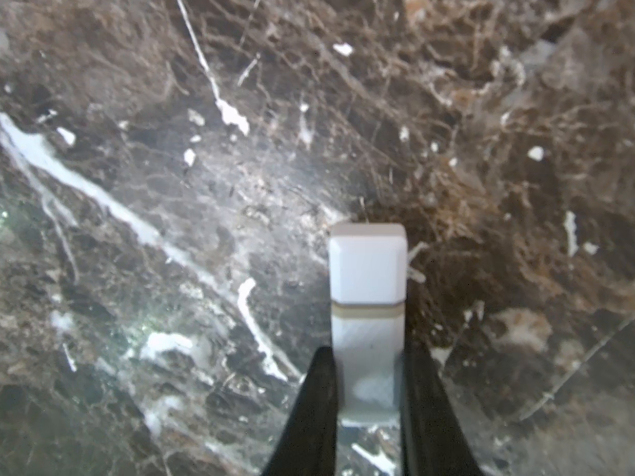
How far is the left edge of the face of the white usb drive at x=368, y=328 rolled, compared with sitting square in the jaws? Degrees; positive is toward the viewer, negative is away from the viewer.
-1

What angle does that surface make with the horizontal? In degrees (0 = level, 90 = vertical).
7 degrees

